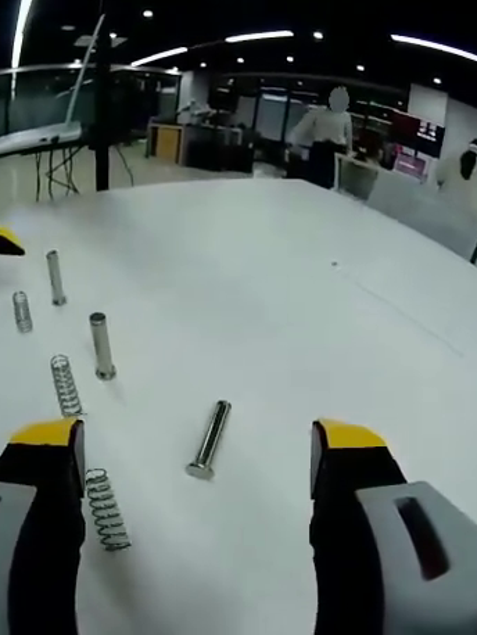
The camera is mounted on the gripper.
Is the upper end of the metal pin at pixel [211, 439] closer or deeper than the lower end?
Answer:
Deeper.
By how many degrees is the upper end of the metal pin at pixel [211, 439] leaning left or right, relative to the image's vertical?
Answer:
20° right.
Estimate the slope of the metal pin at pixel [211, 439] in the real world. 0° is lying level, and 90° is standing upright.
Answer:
4°.
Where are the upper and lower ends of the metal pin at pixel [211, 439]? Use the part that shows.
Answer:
[225, 400] and [197, 477]
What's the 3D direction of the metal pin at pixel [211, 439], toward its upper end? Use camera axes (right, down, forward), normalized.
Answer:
[0.21, -0.62, 0.76]
